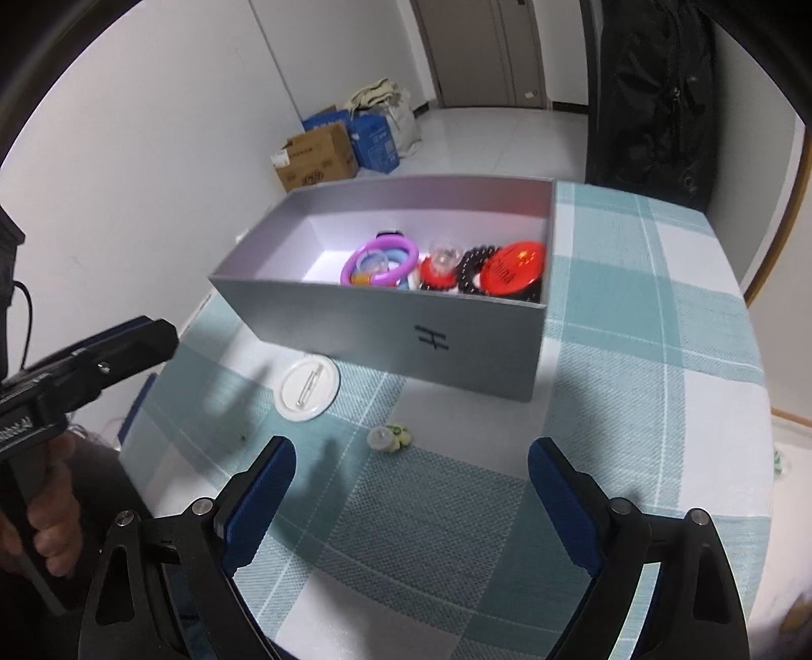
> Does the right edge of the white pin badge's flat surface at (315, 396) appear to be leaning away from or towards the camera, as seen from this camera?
Towards the camera
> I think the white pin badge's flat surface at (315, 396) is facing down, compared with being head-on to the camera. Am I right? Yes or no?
No
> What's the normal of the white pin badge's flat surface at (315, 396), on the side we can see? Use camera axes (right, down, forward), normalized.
(-0.23, -0.61, -0.76)
